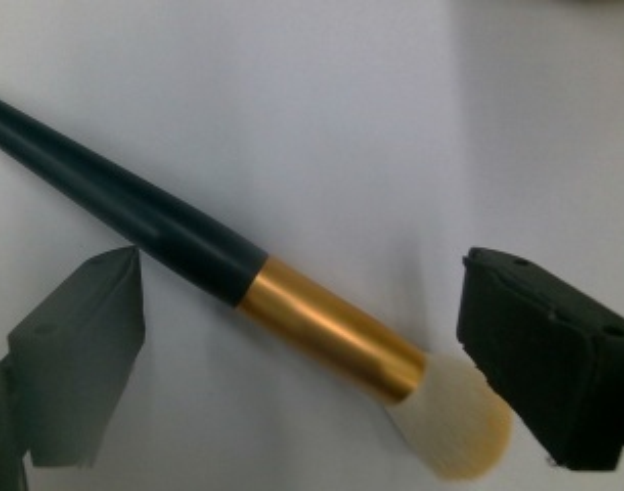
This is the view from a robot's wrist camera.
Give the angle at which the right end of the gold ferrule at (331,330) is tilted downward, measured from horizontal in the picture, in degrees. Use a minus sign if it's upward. 33
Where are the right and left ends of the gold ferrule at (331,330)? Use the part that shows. (416,386) and (254,279)
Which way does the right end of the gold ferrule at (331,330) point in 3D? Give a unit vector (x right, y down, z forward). x=0.83, y=0.55, z=0.06
